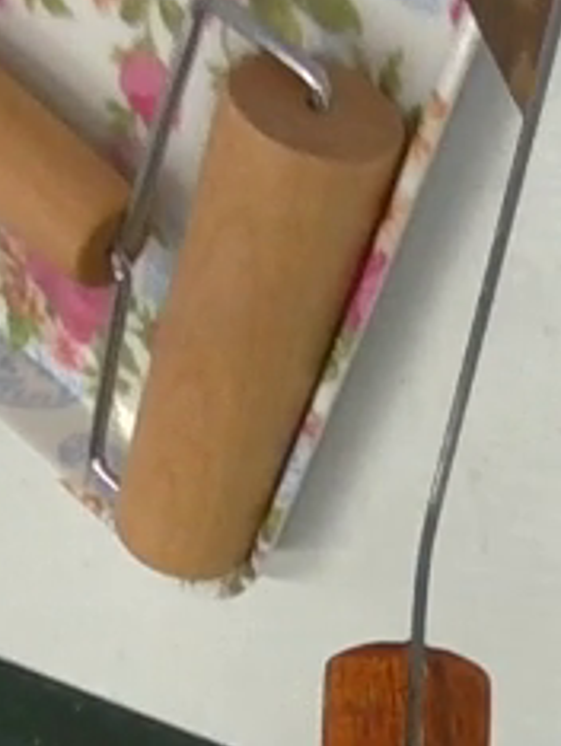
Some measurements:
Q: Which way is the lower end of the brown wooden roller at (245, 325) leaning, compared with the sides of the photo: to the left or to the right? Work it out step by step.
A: Ends: lower (171, 574); upper (326, 58)
Result: To the left.
